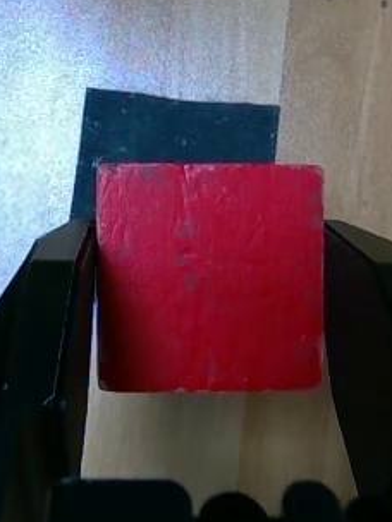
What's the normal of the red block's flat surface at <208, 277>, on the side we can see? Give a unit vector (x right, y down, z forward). x=0.07, y=0.03, z=-1.00
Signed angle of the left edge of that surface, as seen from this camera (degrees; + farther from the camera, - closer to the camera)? -5
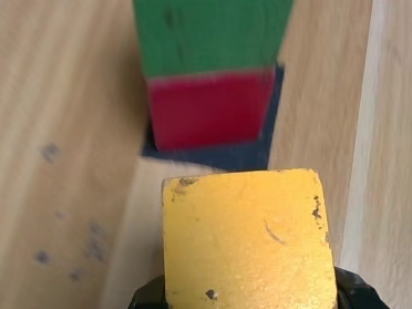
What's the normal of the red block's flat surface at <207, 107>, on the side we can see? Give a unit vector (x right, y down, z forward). x=0.10, y=0.83, z=-0.55
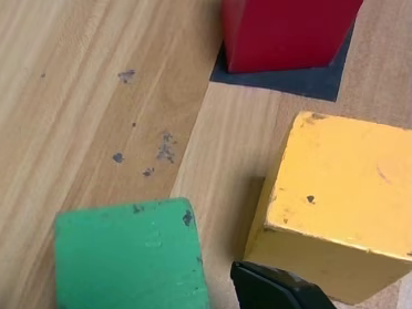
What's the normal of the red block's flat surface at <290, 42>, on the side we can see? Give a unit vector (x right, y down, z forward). x=0.05, y=0.85, z=-0.53
